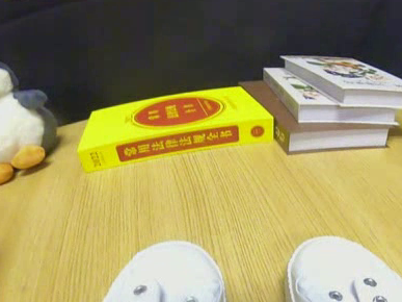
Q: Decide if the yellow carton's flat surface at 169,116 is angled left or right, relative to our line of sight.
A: left
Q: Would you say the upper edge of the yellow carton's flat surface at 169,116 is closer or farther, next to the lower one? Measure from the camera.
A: farther
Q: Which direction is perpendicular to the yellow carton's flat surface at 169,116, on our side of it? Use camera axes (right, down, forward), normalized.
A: [-0.11, -0.87, -0.48]
